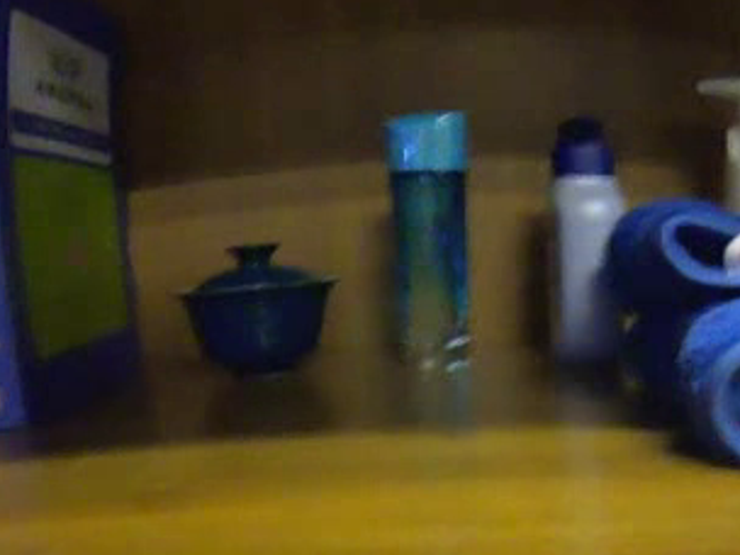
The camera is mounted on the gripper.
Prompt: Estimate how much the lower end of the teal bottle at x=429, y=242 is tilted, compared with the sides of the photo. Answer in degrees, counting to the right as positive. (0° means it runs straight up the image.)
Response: 0

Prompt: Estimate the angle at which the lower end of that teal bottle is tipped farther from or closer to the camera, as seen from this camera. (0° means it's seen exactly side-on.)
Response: farther from the camera by 6 degrees

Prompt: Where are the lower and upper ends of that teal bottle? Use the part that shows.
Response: x=429, y=373 and x=428, y=113

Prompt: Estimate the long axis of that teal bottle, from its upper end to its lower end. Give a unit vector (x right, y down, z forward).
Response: [0.02, 0.99, 0.15]

